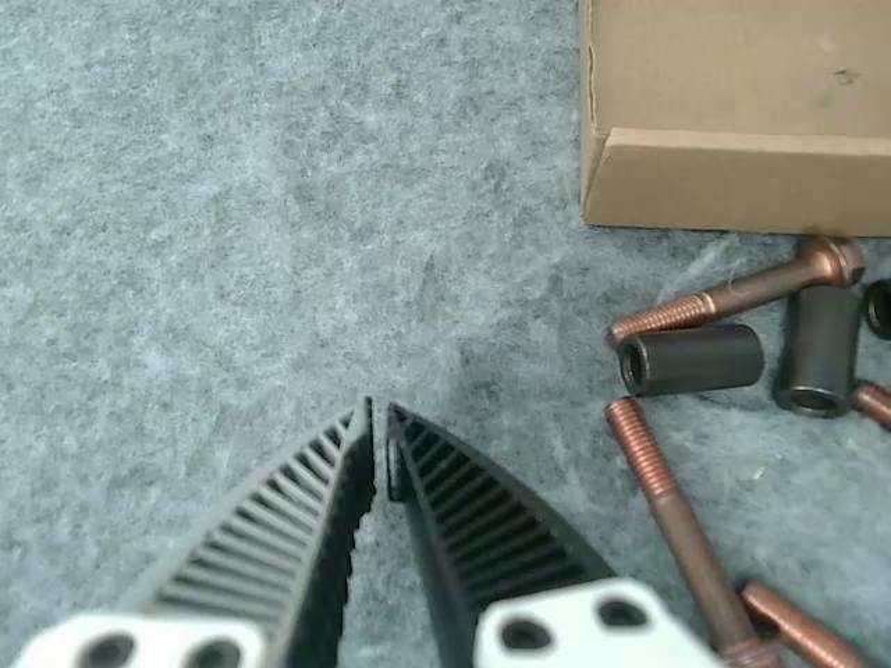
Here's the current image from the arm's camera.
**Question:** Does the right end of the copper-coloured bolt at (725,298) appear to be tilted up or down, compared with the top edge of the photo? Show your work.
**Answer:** Ends: right (861,252); left (607,337)
Result: Up.

